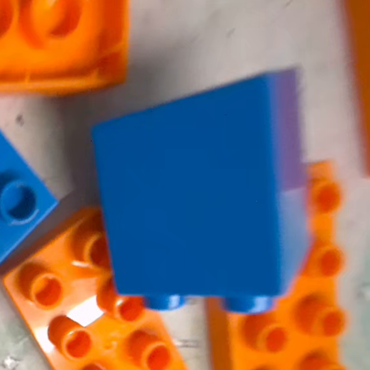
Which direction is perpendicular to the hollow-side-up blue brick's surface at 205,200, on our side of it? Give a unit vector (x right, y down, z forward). x=-0.33, y=0.11, z=-0.94
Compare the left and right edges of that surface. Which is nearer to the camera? the right edge
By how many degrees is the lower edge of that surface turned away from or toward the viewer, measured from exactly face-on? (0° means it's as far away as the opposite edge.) away from the viewer by 8 deg
